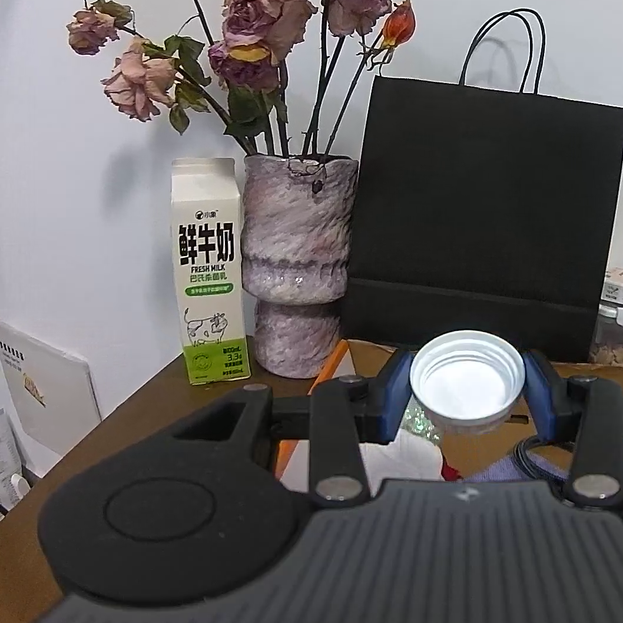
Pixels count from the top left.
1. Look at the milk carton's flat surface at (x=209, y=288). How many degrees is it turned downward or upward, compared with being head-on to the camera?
17 degrees downward.
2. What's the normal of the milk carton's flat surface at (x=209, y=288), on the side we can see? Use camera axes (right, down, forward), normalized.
x=0.32, y=0.34, z=-0.89
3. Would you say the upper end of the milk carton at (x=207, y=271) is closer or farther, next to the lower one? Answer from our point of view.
Closer.
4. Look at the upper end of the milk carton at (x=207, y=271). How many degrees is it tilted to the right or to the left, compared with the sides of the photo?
5 degrees to the left.
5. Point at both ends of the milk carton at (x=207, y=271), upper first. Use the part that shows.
(x=204, y=158) and (x=223, y=383)
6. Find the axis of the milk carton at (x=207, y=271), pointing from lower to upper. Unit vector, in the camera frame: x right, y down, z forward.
x=-0.04, y=-0.94, z=-0.34
